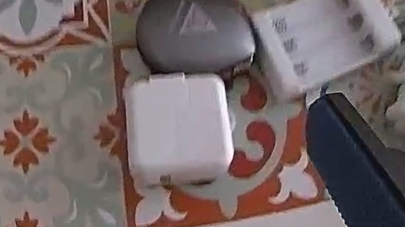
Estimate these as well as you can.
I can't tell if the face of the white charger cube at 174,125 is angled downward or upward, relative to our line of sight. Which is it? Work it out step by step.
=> Normal (right, down, forward): [0.06, -0.31, -0.95]
Result: up
